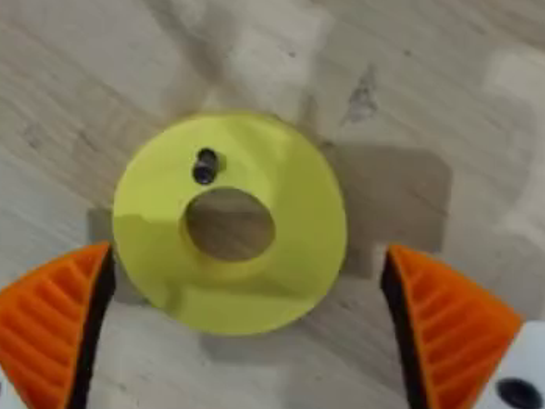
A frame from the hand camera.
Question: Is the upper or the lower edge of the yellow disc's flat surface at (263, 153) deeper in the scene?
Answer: lower

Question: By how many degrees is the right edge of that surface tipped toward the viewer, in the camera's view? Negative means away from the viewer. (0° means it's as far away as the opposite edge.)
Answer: 4

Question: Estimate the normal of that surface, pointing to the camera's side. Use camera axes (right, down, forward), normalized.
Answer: (-0.05, 0.30, -0.95)

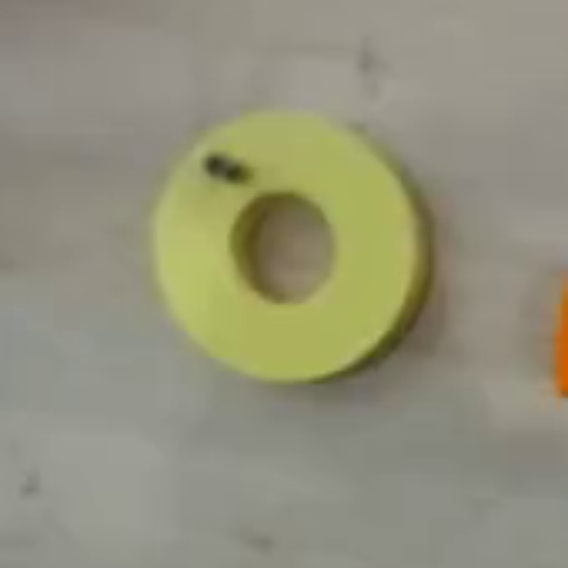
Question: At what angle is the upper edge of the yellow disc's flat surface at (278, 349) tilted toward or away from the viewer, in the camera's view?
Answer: away by 4°

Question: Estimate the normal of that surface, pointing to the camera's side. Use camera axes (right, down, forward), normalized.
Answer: (-0.38, -0.11, -0.92)

